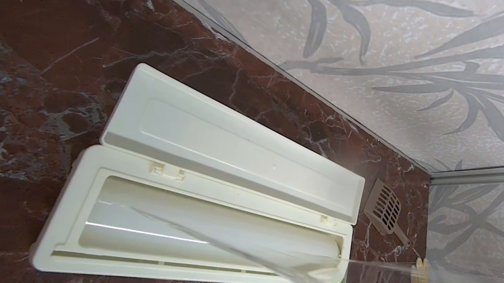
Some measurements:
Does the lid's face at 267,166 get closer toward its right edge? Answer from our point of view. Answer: no
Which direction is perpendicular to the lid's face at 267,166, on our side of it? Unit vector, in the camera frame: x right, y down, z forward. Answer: [0.46, 0.00, -0.89]
